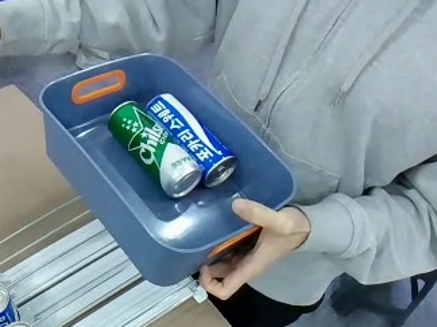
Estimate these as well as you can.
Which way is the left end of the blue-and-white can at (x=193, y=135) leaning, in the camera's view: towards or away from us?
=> Away
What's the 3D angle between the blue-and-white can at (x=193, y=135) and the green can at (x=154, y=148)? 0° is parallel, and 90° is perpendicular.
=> 0°
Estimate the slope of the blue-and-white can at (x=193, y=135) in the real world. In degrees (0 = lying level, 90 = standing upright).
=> 4°
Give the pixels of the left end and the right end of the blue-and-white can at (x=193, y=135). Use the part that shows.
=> (x=154, y=97) and (x=231, y=174)
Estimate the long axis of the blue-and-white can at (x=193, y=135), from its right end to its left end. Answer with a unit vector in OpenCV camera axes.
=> [-0.65, -0.68, 0.35]
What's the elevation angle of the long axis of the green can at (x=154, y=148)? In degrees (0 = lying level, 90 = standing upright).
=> 4°
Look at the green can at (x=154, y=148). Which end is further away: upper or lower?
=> Upper
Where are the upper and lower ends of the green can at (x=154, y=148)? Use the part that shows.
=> (x=115, y=108) and (x=192, y=189)
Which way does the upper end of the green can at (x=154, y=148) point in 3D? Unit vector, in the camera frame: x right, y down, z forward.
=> [-0.64, -0.68, 0.35]
